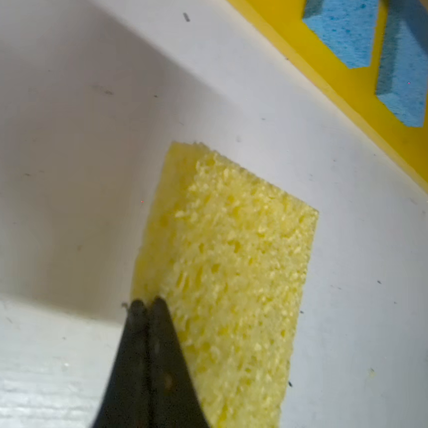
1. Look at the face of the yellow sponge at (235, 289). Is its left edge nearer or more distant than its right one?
nearer
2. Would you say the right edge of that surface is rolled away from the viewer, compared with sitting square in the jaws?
yes
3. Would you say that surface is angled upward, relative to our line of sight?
no
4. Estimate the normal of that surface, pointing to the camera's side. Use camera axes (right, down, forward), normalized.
(0.68, 0.12, -0.72)
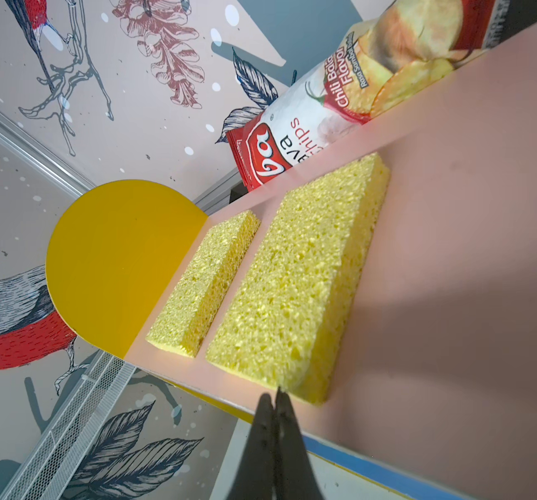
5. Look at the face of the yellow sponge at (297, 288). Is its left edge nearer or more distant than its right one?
more distant
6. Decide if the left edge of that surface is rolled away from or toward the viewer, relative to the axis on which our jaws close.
away
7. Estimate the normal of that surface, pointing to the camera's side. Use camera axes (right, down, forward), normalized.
(-0.67, -0.57, -0.46)
